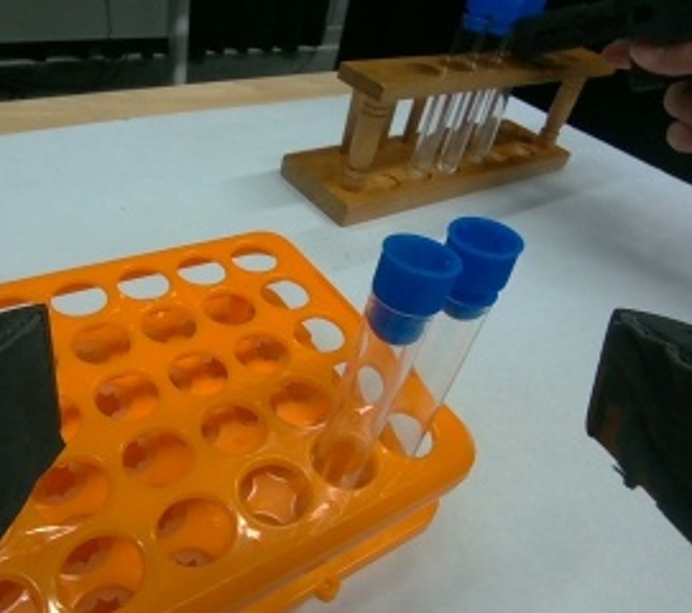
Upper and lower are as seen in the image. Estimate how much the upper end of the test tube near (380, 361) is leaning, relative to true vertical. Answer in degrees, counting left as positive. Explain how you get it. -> Ends: upper (427, 237); lower (332, 485)
Axis, lower to upper (right, down, forward): (0.22, -0.76, -0.62)
Up: (0.23, -0.74, -0.63)
Result: 1
